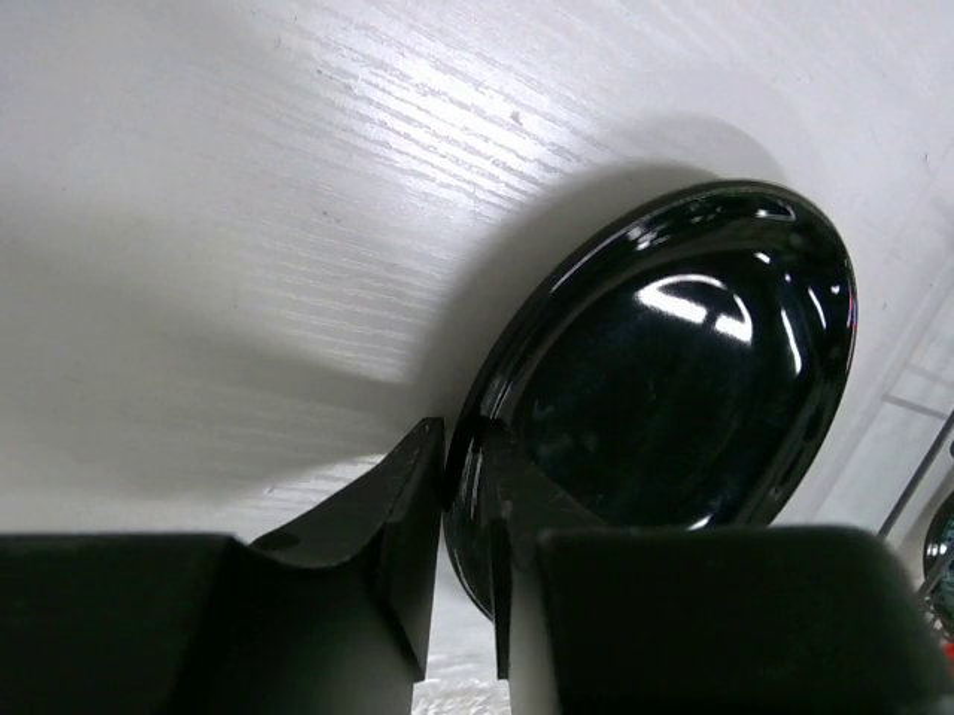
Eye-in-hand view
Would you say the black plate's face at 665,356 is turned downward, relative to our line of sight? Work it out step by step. Normal (right, down, forward): [0.43, 0.40, -0.81]
Result: yes
